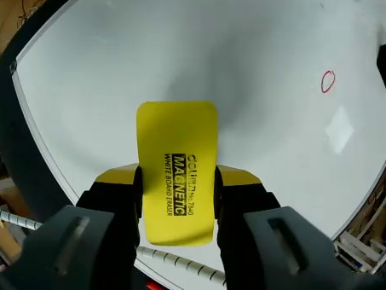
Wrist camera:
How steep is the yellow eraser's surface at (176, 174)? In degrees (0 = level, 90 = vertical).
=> 2°
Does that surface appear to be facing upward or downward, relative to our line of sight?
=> Down
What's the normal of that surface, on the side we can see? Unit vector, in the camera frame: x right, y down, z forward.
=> x=0.05, y=0.20, z=-0.98
